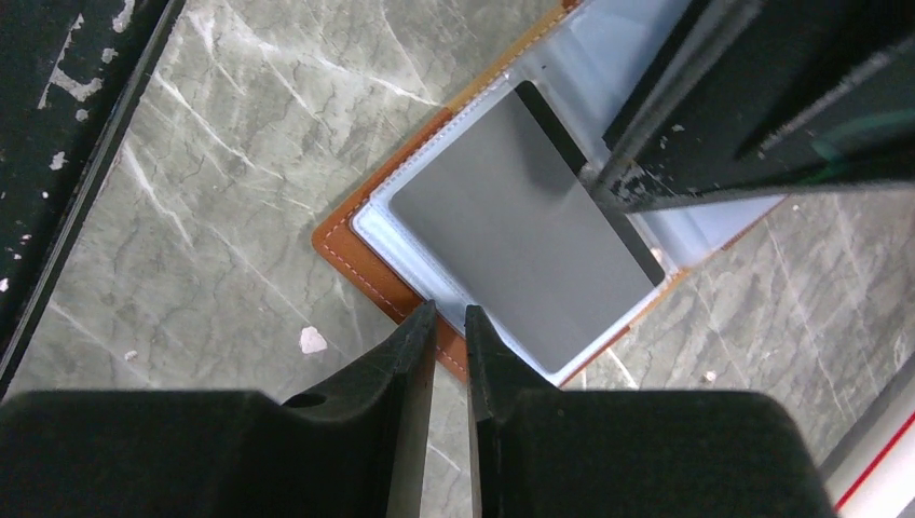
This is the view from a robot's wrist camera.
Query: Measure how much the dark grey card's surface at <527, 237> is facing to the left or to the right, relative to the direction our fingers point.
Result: 11 degrees to the right
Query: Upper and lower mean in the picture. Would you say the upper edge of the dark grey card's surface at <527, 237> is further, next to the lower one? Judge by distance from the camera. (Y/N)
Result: N
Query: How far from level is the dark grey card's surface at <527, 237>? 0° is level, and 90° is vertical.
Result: 3 degrees
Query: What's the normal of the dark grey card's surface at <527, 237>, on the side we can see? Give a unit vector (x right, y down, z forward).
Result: [0.14, 0.30, -0.94]
